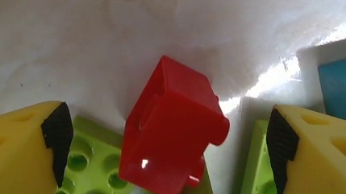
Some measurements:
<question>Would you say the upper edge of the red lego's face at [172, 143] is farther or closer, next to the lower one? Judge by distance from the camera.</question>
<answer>closer</answer>
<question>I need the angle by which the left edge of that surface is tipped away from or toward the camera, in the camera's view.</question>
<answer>5 degrees toward the camera</answer>
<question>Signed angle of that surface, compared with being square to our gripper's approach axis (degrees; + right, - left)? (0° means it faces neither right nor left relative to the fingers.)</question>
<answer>3</answer>
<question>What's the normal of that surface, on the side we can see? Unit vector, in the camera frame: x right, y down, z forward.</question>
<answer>x=0.07, y=0.43, z=-0.90</answer>
